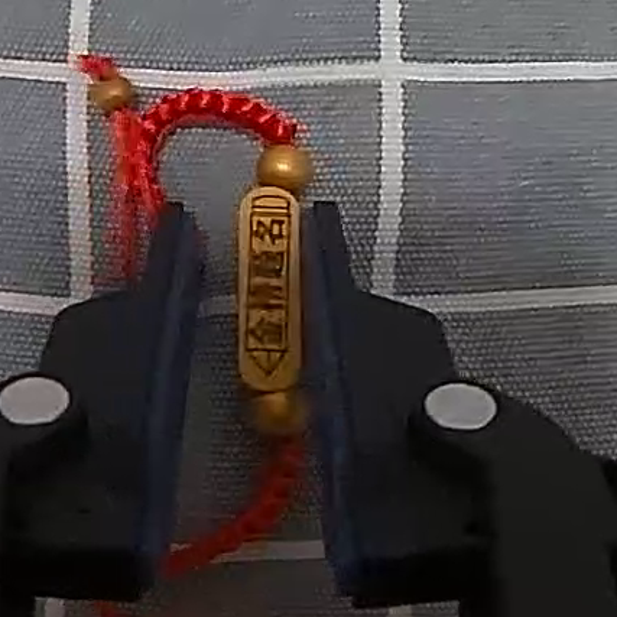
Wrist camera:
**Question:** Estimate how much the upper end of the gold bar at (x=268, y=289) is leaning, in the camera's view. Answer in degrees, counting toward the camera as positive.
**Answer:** -3

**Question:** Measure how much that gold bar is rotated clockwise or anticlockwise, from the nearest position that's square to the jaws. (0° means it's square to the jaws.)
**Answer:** Anticlockwise by 1°.

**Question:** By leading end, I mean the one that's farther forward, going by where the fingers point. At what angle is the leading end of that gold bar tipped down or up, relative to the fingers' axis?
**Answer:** Up by 55°.

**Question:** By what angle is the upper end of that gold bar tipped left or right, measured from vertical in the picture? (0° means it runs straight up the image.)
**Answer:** Left by 1°.

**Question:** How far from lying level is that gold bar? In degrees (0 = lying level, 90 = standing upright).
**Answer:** 1°.

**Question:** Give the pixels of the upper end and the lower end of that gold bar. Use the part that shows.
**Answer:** (x=266, y=185) and (x=271, y=392)

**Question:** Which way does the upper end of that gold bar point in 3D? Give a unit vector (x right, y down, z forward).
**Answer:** [-0.03, -1.00, 0.03]

